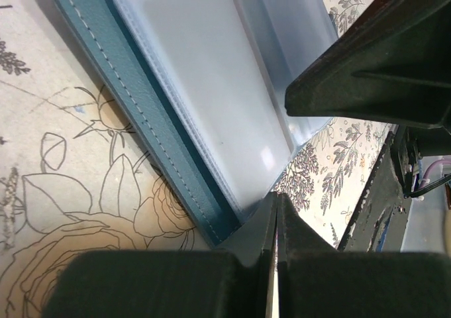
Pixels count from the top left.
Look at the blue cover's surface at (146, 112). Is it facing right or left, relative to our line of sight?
right
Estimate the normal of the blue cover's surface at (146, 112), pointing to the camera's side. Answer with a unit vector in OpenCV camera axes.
(0.60, 0.04, -0.80)
